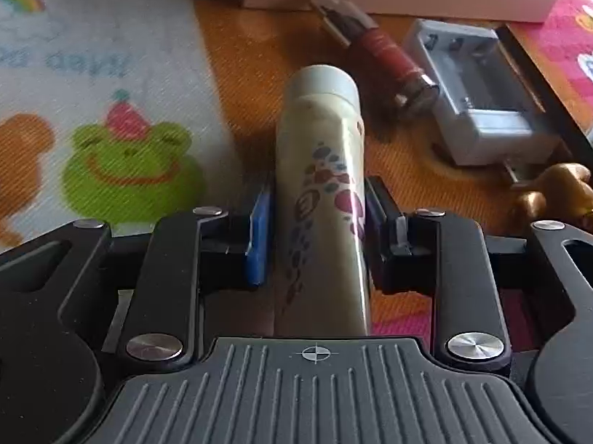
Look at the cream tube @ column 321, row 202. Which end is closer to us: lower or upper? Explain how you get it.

Ends: upper column 321, row 65; lower column 319, row 338
Axis, lower to upper (right, down, forward): [0.04, -0.78, 0.62]
Result: the lower end

